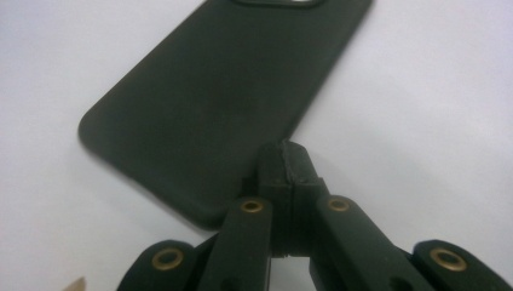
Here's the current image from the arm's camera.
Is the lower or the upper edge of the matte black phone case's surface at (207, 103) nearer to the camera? lower
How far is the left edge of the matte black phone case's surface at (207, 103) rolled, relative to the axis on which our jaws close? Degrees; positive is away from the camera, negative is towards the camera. -3
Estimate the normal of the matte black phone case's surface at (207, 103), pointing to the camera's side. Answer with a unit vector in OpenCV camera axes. (0.07, -0.40, -0.92)
